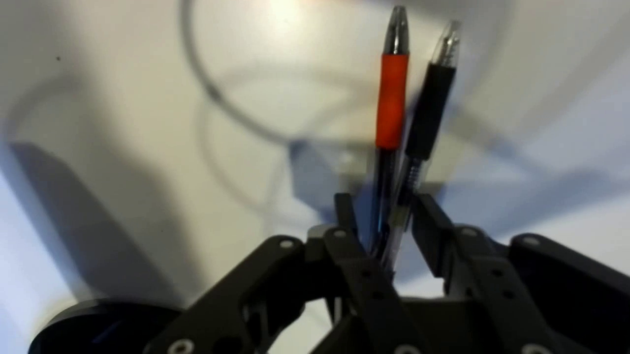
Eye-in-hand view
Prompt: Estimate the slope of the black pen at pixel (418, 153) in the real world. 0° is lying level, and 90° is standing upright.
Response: 6 degrees

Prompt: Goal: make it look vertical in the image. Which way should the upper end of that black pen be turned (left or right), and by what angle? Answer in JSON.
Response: {"turn": "left", "degrees": 16}

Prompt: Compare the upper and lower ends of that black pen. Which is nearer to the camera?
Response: upper

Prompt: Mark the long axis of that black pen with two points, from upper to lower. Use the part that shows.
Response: (455, 21) and (384, 272)

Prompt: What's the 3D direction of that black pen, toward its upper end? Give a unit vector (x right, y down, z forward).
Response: x=0.15, y=-0.91, z=-0.38

